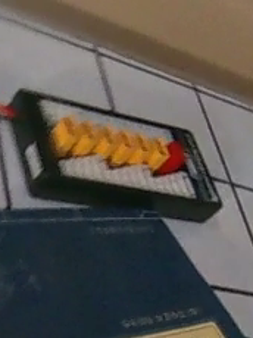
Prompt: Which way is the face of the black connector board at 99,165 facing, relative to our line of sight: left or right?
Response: Right

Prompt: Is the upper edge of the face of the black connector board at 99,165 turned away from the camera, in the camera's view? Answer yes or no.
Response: Yes

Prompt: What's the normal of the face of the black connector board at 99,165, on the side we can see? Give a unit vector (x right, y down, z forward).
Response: (0.59, -0.60, -0.55)

